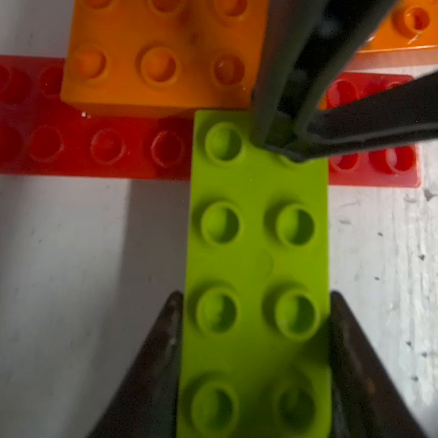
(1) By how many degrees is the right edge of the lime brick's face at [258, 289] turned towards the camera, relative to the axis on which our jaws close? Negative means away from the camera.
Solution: -1
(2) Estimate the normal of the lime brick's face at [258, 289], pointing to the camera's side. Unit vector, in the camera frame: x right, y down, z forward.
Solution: [-0.07, 0.04, -1.00]
